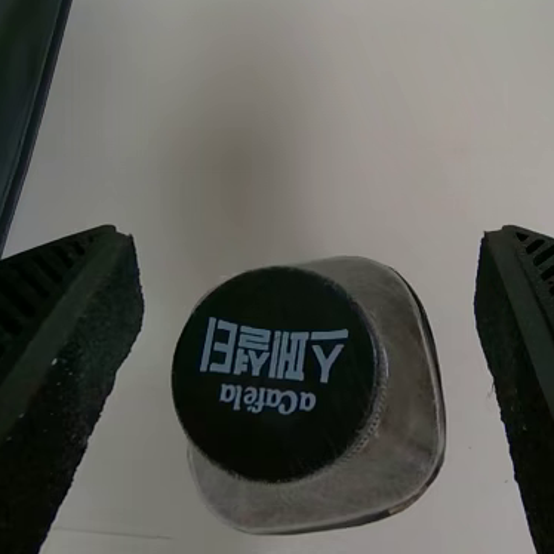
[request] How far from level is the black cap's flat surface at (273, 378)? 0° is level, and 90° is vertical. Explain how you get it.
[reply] Normal (right, down, forward): [-0.18, -0.21, -0.96]
Up: [-0.17, -0.21, -0.96]
Result: 1 degree
